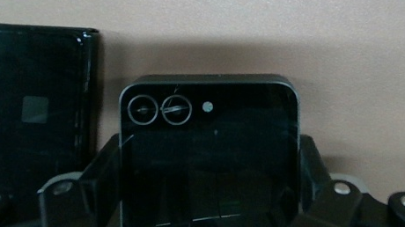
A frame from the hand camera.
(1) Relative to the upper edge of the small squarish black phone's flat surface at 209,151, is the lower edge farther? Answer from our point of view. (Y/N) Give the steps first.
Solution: Normal (right, down, forward): (-0.05, 0.28, -0.96)
Result: Y
